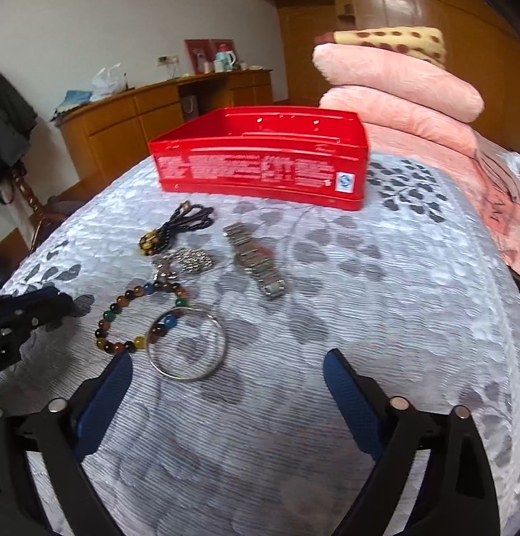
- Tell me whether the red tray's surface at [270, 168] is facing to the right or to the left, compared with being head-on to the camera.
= Left
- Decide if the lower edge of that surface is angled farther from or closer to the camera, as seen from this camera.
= Farther
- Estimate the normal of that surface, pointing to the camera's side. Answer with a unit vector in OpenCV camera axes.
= x=-0.31, y=0.67, z=-0.68
